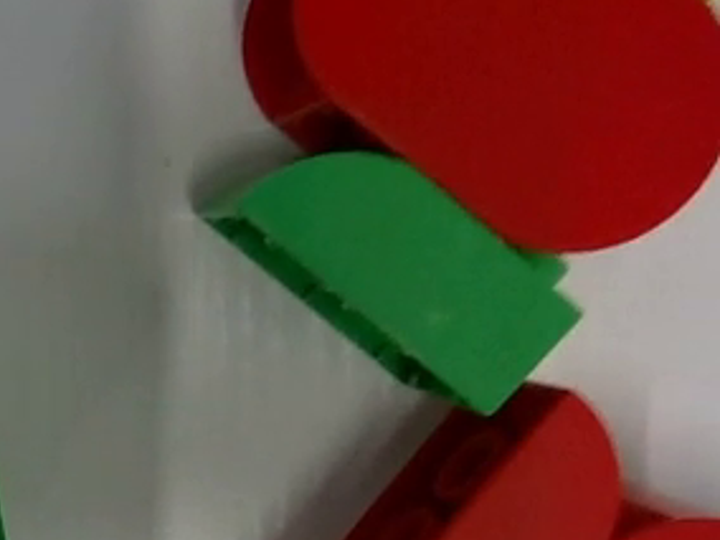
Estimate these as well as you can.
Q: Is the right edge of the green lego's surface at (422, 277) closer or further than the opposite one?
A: further
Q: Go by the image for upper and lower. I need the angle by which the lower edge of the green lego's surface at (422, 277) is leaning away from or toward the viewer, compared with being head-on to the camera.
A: 3° away from the viewer
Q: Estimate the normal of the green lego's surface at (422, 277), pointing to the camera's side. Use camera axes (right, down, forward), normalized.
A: (0.31, 0.04, -0.95)
